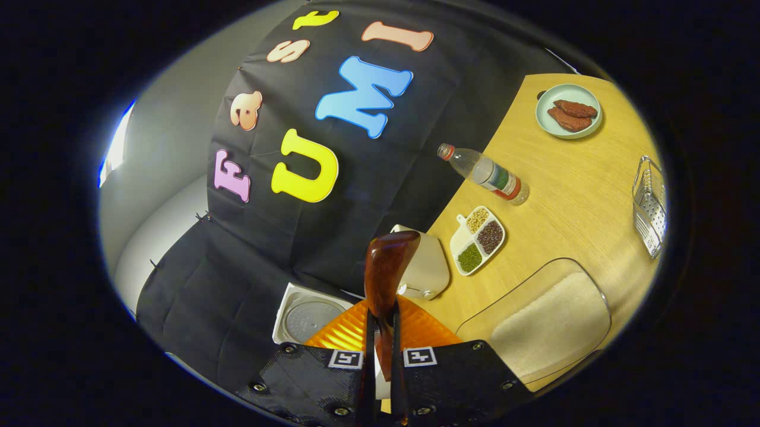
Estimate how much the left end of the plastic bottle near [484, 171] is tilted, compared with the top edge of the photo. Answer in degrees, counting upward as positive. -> 31
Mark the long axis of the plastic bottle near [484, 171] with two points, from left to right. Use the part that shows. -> [438, 147] and [526, 199]
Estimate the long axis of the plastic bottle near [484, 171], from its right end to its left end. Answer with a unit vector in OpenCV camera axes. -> [-0.91, -0.42, -0.05]
